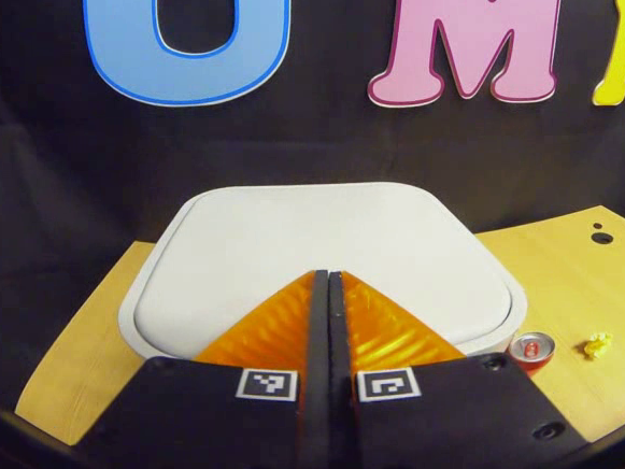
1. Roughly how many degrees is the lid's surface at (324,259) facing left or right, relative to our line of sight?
0 degrees.
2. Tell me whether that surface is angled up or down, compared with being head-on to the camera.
Up.
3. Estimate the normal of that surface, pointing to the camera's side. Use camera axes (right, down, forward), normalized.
x=-0.01, y=-0.83, z=-0.56
